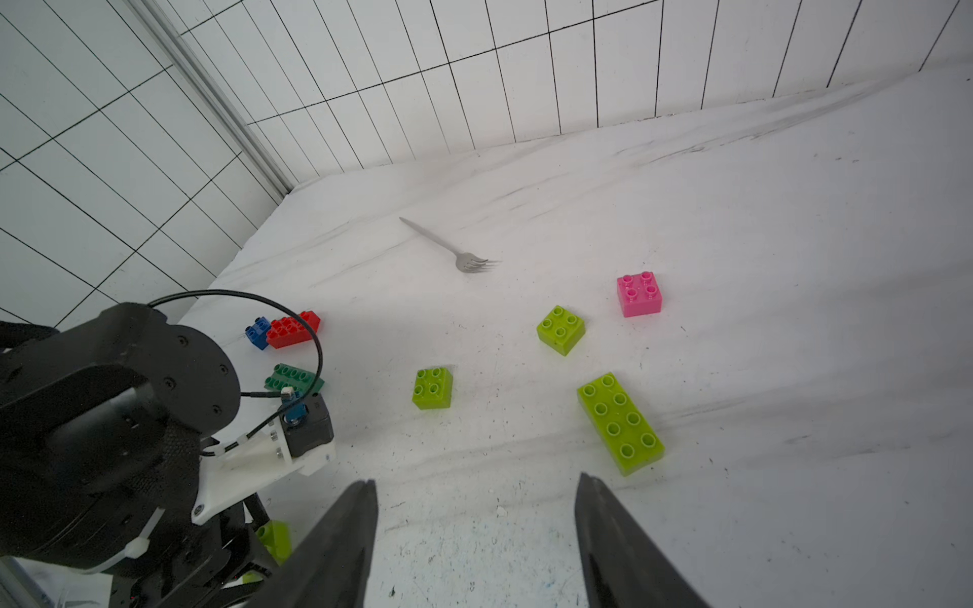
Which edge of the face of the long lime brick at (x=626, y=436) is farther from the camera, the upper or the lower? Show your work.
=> Normal (right, down, forward): [-0.27, -0.60, -0.75]
Result: upper
